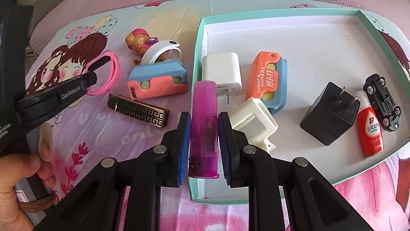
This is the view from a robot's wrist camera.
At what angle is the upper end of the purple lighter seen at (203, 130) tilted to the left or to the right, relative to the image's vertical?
0 degrees.

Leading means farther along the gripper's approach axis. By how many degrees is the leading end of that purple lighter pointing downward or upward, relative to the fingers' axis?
Up by 40 degrees.

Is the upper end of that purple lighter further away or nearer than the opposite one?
Further away.

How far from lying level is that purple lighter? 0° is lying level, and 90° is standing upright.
3 degrees.

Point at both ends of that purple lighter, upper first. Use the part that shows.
(204, 80) and (203, 178)

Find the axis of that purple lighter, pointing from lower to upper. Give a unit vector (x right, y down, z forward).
(0.00, -0.93, 0.36)

